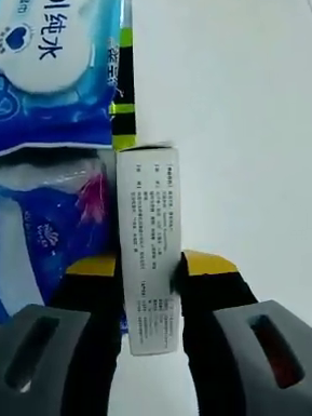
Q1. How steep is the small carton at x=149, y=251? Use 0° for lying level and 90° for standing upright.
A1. 7 deg

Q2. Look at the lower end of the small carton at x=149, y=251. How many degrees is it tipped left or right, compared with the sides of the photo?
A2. Right by 1 deg

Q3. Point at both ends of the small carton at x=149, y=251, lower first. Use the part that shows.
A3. x=151, y=354 and x=147, y=146

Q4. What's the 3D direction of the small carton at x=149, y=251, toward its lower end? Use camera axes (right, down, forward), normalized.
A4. [0.02, 1.00, 0.07]

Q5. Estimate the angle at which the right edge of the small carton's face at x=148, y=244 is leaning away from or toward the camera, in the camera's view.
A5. Away by 7 deg

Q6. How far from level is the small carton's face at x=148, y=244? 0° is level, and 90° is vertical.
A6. 8 deg

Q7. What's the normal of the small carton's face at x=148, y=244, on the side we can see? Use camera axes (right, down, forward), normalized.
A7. [0.16, 0.05, -0.99]

